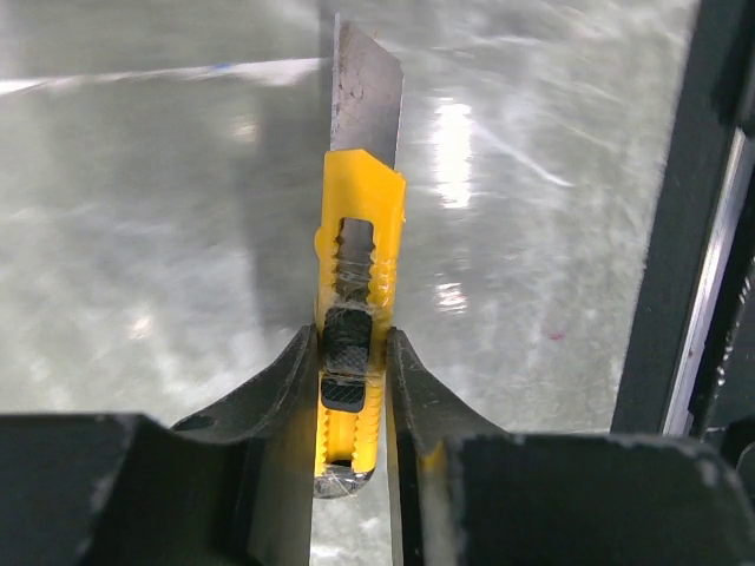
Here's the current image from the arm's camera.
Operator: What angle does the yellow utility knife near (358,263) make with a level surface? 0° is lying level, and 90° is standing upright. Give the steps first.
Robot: Ends: upper (368,18); lower (348,497)
Axis, lower to upper (right, down, forward): (0.05, -0.94, -0.34)
Up: (0.10, 0.42, -0.90)
Result: 5°.
